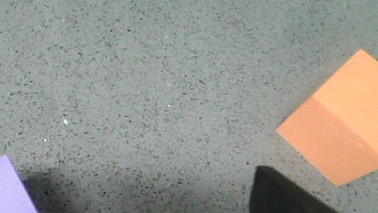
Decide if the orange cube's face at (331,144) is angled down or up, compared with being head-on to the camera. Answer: Down
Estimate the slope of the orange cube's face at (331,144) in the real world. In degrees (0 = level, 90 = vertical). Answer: 90 degrees
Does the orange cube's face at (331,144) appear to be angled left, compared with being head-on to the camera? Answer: Yes
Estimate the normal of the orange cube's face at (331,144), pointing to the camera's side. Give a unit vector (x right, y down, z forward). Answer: (-0.69, 0.56, -0.45)
